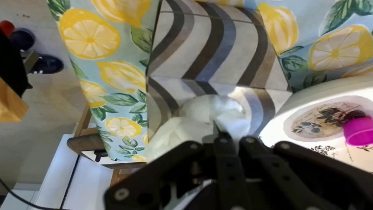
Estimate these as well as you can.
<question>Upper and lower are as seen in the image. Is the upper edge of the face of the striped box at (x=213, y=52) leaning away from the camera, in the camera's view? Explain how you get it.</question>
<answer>Normal (right, down, forward): [0.14, -0.62, -0.77]
Result: yes</answer>
